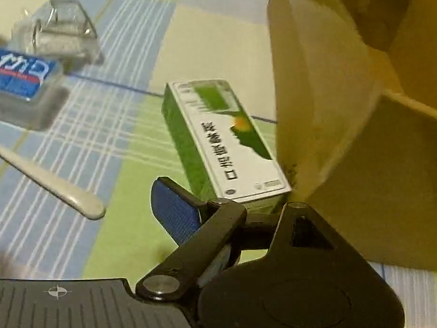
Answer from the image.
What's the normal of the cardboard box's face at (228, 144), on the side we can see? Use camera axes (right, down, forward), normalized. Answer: (0.30, -0.61, -0.73)
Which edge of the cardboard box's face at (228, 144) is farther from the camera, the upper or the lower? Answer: The upper edge.
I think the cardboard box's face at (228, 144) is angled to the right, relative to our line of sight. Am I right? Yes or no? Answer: Yes.
